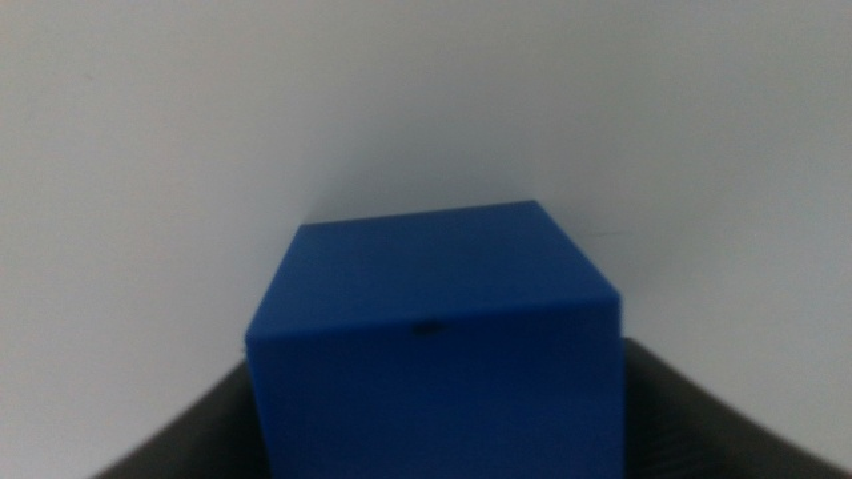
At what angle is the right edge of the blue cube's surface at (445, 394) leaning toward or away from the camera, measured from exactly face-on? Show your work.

Normal (right, down, forward): (0.08, 0.21, -0.97)
Result: away from the camera by 7 degrees

